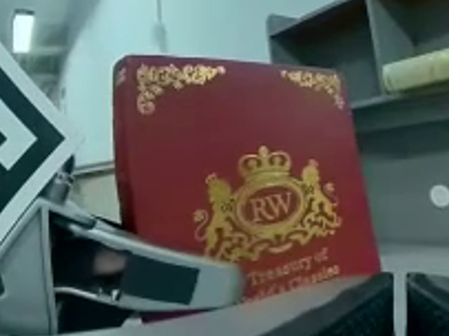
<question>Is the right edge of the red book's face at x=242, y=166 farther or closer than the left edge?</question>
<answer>farther</answer>
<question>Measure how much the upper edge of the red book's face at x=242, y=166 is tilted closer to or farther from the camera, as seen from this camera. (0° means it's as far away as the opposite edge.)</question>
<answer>2 degrees farther</answer>
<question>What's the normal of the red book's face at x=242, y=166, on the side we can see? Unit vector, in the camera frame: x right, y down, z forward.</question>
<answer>[0.32, -0.03, -0.95]</answer>
